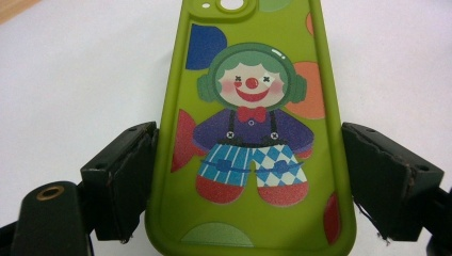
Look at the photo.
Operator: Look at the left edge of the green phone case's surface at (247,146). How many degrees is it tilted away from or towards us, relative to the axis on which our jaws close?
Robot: 0 degrees
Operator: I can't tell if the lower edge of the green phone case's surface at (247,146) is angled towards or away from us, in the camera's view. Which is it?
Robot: towards us
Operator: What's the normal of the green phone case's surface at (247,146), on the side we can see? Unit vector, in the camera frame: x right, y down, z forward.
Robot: (-0.01, -0.37, -0.93)
